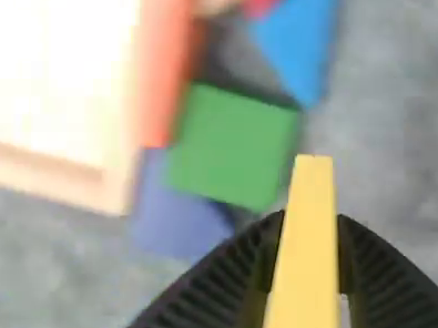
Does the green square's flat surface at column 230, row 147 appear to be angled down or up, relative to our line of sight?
down
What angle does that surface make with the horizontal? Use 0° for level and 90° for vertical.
2°
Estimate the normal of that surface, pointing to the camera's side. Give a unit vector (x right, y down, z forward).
x=-0.15, y=0.34, z=-0.93
